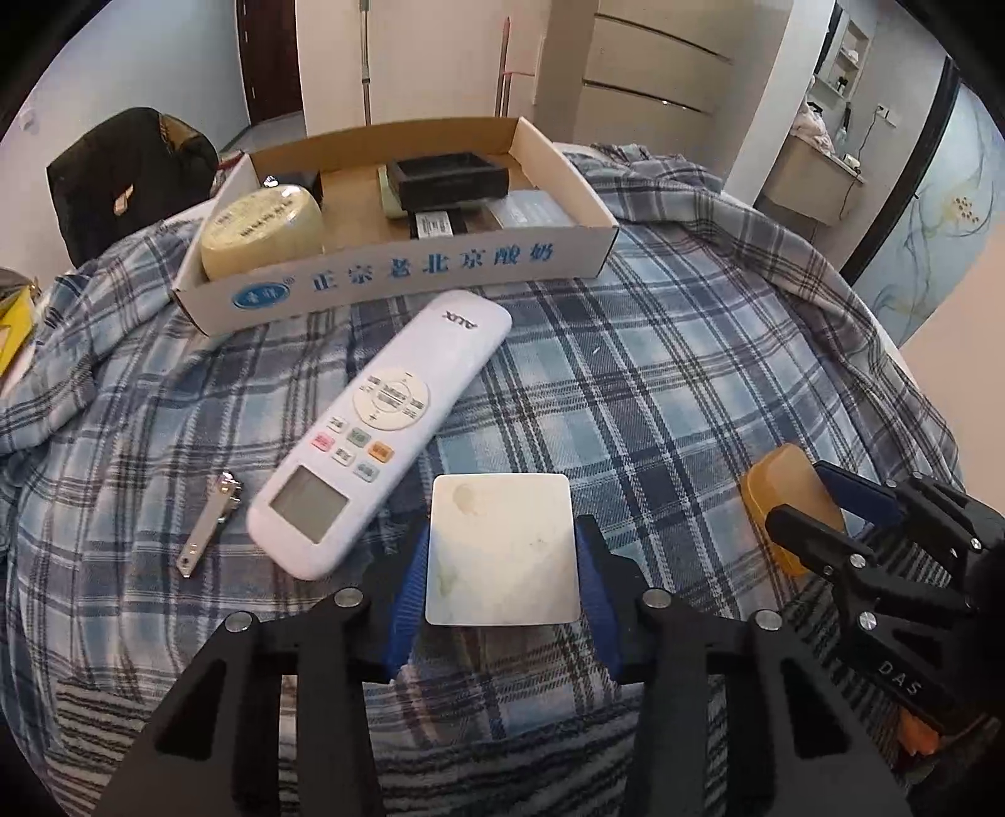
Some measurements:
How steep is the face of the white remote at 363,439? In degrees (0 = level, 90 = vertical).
2°

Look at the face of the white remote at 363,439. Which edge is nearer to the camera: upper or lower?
Lower

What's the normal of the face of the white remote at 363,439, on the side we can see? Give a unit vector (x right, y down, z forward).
(0.14, -0.53, -0.84)

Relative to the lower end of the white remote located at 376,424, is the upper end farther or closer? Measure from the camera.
Farther

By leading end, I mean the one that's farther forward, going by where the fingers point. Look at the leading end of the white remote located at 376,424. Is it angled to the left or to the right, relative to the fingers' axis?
Right

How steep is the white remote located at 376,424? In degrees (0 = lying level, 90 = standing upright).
1°

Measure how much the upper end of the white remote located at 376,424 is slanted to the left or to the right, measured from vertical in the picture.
Right by 39°

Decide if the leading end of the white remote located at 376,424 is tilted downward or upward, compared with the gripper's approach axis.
Up

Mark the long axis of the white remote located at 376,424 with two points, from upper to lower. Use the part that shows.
490,295 and 273,560

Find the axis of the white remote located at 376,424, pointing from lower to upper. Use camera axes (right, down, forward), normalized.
(0.47, -0.71, 0.53)

